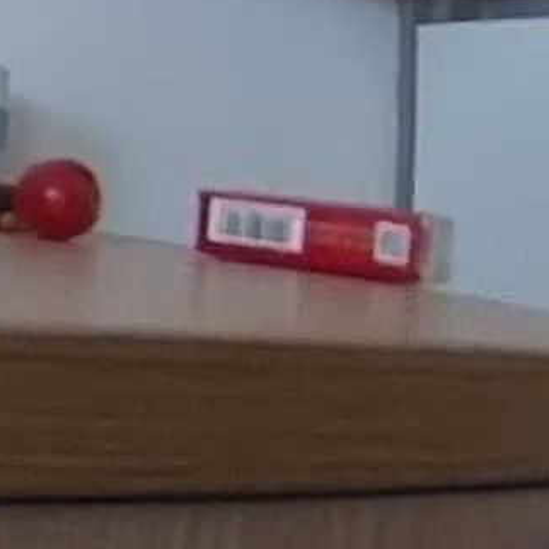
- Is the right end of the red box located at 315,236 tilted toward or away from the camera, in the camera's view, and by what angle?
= toward by 19°
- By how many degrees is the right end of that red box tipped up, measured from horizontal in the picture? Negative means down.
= -8
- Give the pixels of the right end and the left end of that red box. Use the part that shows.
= 432,254 and 197,220
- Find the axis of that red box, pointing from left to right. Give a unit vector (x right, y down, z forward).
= [0.93, 0.13, -0.35]
